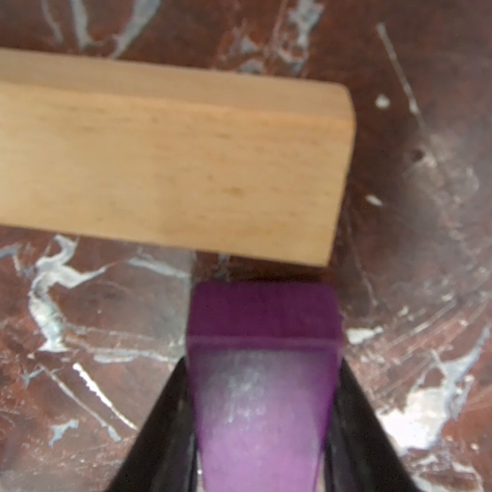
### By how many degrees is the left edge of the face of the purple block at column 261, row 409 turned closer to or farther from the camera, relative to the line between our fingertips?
Farther by 2 degrees

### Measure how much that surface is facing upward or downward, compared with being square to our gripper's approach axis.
Down by 3 degrees

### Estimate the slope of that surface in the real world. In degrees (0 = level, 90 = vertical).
4 degrees

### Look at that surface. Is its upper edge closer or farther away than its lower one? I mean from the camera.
Closer

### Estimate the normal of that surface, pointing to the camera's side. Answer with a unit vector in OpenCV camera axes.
x=-0.07, y=0.67, z=-0.73

